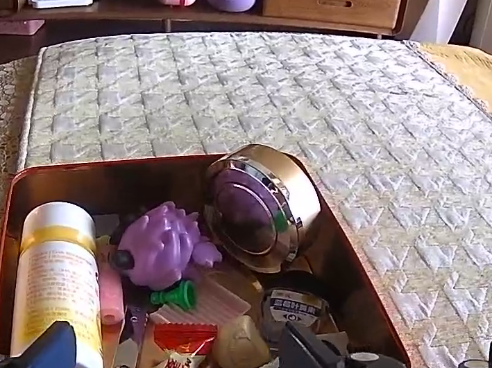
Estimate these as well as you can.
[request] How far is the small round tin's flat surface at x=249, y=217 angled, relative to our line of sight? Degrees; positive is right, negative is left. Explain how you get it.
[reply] Normal (right, down, forward): (-0.71, 0.25, -0.65)
Result: -48
